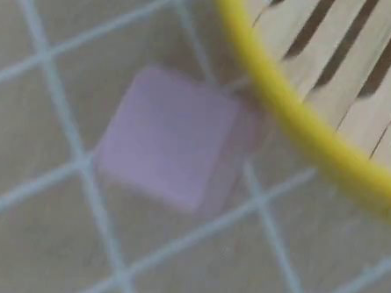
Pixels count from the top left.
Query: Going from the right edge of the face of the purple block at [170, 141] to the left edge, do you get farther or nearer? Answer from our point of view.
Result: farther
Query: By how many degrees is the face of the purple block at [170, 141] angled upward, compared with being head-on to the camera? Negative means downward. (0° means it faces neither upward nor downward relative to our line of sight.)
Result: 12
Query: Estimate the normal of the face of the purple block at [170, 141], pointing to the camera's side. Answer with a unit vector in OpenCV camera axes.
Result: [-0.22, -0.19, -0.96]
